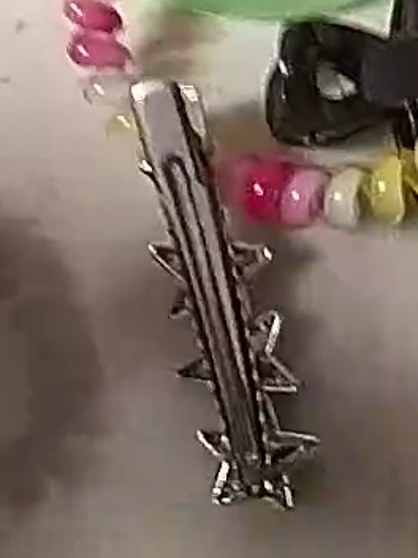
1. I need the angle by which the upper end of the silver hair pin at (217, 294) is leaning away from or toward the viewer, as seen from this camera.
4° toward
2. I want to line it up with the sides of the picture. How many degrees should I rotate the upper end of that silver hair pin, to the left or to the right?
turn it 15° right
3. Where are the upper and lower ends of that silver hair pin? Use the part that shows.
(159, 77) and (277, 509)
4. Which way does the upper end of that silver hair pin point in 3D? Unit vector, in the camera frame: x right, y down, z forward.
(-0.26, -0.96, -0.05)
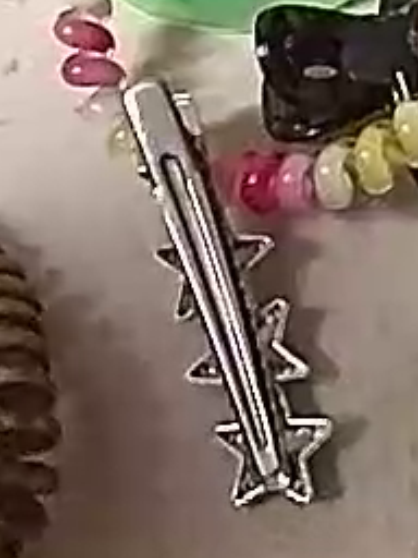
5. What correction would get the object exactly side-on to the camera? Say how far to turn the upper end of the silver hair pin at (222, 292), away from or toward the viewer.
turn it 9° toward the viewer
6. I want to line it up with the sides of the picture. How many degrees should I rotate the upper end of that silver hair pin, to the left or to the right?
turn it 21° right
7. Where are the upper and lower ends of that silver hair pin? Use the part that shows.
(140, 78) and (304, 505)
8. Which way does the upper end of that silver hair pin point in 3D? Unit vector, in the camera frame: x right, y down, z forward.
(-0.35, -0.92, 0.16)
